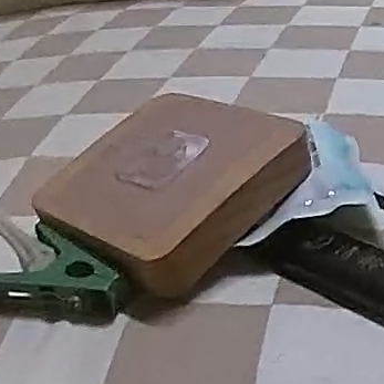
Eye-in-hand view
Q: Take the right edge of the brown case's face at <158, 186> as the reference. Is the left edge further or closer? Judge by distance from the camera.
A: Further.
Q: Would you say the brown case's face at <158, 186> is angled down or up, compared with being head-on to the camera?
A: Up.
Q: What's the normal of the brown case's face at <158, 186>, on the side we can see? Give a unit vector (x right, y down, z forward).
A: [-0.29, -0.77, -0.57]
